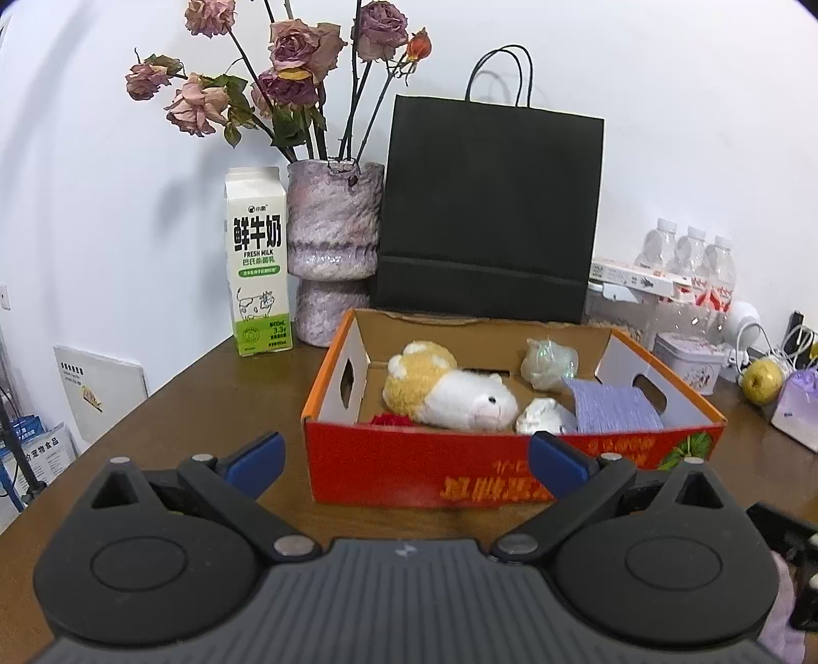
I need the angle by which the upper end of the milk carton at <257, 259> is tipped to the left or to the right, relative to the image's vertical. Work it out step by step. Ends: upper <258, 166>; lower <263, 353>
Result: Left by 1°.
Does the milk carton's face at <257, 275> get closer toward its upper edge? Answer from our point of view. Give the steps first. Normal (right, down, forward): [0.51, 0.32, -0.80]
Result: Yes.
